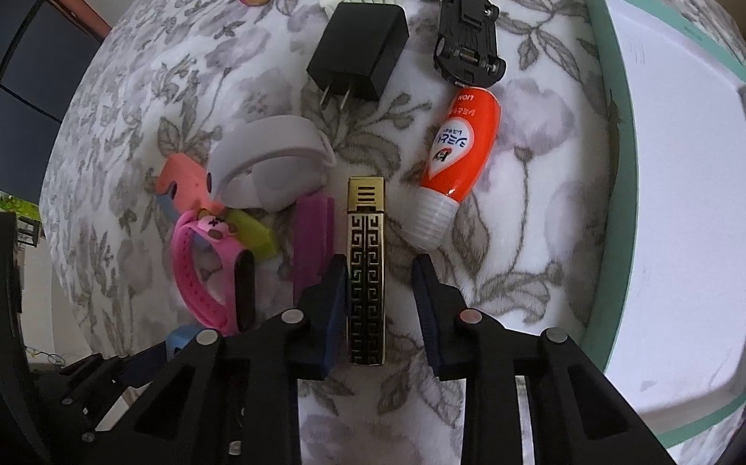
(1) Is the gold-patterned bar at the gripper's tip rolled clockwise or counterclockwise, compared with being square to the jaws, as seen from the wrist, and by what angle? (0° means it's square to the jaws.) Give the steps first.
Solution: Ends: upper (366, 176); lower (367, 365)
Axis, lower to upper (right, down, forward): (0.00, -1.00, 0.06)
Fingers: (0.02, -0.40, 0.92)
Result: 0°
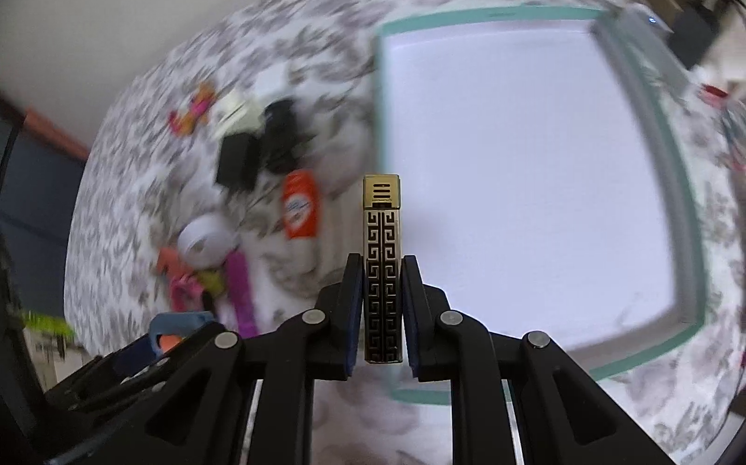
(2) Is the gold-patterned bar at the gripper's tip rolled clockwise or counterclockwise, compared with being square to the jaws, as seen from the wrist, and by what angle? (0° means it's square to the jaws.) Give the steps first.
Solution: Ends: upper (380, 174); lower (383, 362)
Axis, lower to upper (right, down, forward): (-0.01, -0.98, 0.19)
Fingers: (0.02, -0.40, 0.92)
Result: 1° counterclockwise
